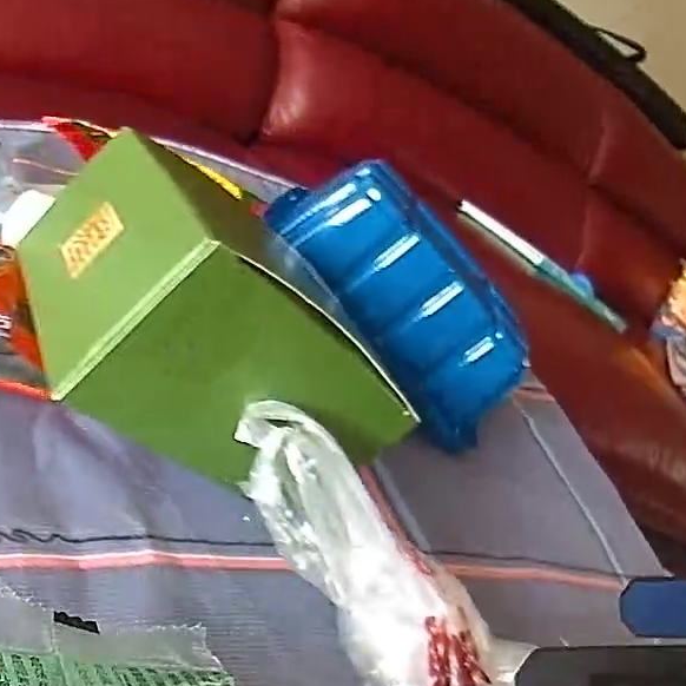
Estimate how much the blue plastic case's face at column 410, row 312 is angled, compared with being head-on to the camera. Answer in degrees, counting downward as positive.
12
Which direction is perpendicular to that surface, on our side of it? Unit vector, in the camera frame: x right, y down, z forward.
[0.00, 0.25, -0.97]
